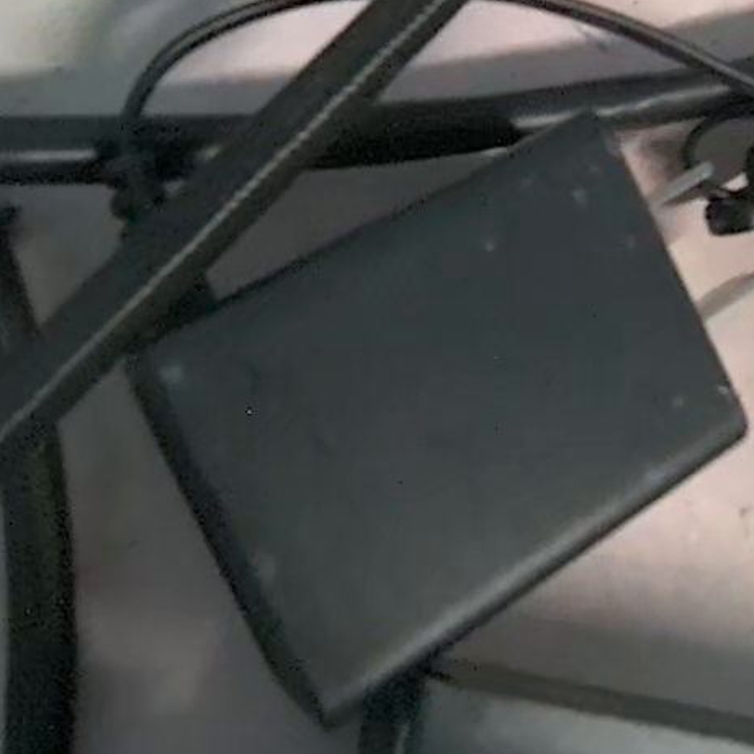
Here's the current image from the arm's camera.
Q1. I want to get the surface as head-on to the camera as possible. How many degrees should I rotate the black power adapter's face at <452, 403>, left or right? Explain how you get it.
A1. Normal (right, down, forward): (0.16, -0.07, -0.98)
Result: turn it 13 degrees left

